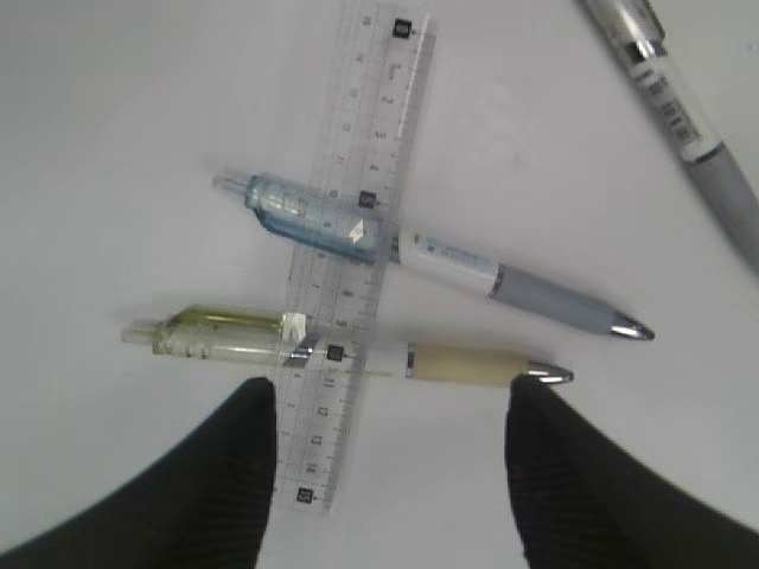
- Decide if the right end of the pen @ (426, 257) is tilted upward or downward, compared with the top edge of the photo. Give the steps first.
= Ends: right (654, 336); left (213, 183)
Result: downward
